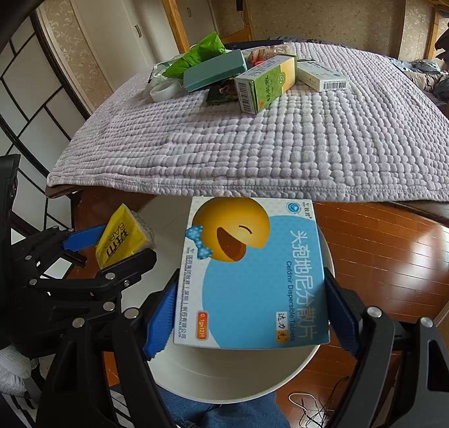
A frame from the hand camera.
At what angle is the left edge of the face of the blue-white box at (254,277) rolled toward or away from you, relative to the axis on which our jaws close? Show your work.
Normal (right, down, forward): (-0.07, -0.56, -0.83)
Line between the fingertips: (0.99, 0.00, -0.14)
Result: toward by 3 deg
